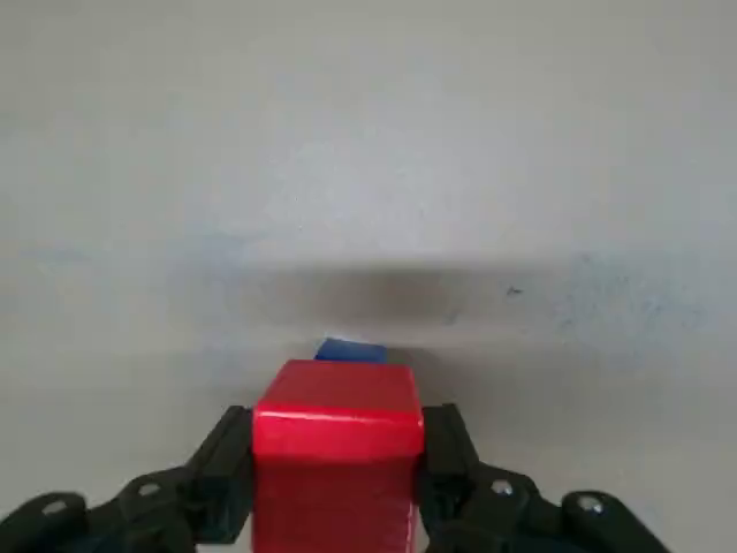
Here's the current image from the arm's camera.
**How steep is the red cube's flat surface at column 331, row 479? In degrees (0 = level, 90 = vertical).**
2°

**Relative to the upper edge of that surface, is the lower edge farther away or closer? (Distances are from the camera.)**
farther away

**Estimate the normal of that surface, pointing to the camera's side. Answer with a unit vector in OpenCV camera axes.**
[-0.01, 0.09, -1.00]

